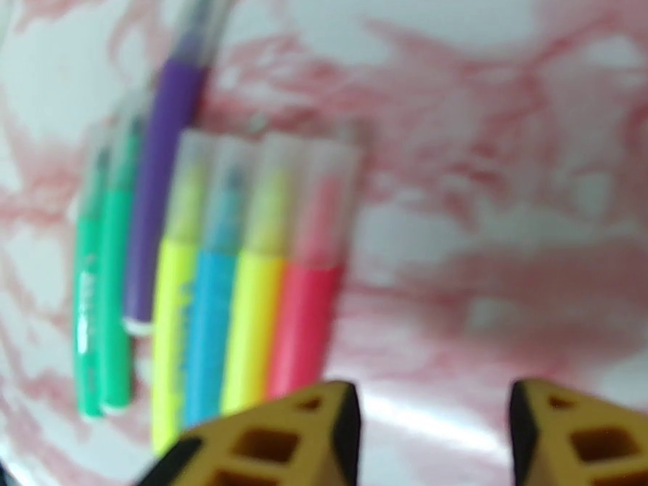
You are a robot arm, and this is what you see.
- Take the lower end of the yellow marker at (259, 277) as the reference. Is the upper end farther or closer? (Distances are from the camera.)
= Closer
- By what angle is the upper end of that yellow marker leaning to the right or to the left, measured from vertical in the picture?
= 9° right
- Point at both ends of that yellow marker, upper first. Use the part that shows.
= (286, 135) and (243, 418)
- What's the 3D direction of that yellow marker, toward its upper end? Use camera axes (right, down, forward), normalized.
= x=0.19, y=-0.97, z=-0.14
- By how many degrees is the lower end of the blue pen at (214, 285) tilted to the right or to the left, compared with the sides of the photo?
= 8° left
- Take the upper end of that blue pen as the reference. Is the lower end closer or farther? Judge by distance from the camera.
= Farther
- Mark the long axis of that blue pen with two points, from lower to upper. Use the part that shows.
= (201, 428) and (241, 139)
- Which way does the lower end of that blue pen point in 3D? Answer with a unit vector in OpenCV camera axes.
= x=-0.21, y=0.97, z=0.15
